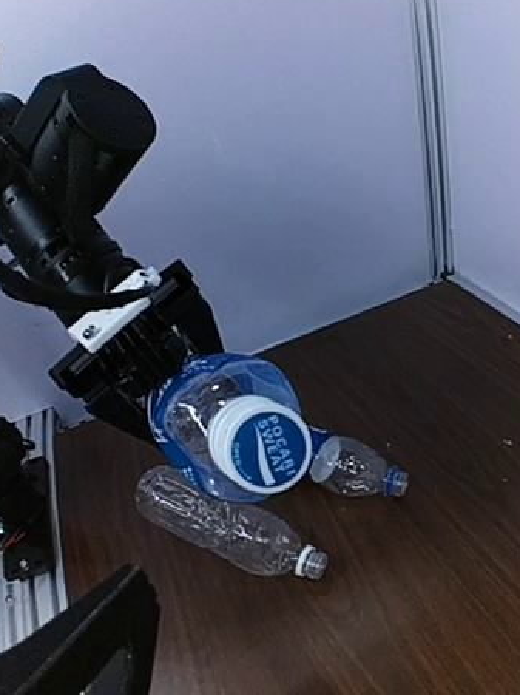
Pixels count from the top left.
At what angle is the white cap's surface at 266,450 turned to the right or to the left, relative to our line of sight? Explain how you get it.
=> Normal (right, down, forward): (0.25, -0.04, -0.97)
Result: To the right by 15 deg.
